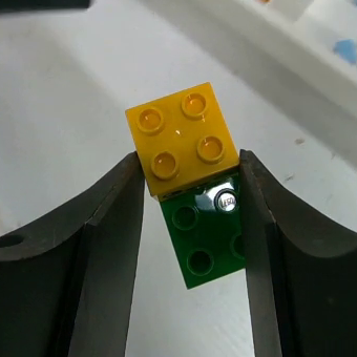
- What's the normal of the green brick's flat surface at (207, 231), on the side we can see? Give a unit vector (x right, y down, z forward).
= [-0.09, 0.19, -0.98]
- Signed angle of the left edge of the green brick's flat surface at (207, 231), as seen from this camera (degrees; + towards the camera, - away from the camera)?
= -1
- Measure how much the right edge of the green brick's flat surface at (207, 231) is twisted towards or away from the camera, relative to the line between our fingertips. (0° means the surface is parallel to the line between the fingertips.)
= Towards by 1 degree
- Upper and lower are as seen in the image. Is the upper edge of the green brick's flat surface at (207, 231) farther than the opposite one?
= No
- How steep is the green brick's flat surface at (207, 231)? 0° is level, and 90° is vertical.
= 20 degrees
